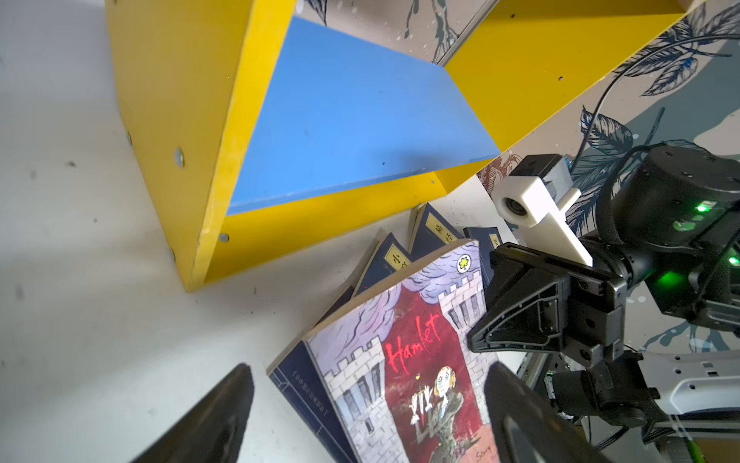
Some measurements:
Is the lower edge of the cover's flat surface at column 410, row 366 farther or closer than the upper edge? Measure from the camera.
Farther
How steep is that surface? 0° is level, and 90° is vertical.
35 degrees
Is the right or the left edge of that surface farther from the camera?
Right
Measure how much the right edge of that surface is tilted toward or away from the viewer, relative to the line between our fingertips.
Away by 26 degrees
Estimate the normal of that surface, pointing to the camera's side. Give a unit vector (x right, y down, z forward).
[0.45, 0.11, -0.88]
